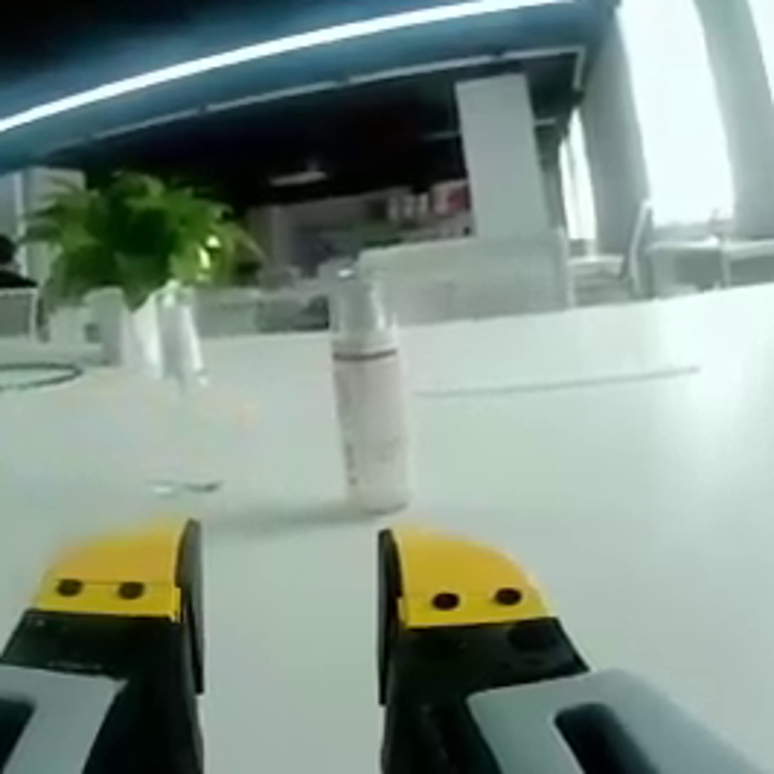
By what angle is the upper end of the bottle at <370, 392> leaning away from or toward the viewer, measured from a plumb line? 4 deg away
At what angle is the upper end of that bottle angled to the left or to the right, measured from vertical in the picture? 7 deg left
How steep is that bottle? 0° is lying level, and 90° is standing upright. 86 deg
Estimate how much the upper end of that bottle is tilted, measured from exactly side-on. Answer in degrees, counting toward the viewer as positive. 9
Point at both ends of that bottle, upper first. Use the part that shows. <355, 271> and <384, 511>
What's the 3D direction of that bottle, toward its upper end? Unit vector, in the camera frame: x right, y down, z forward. (-0.12, -0.98, -0.14)
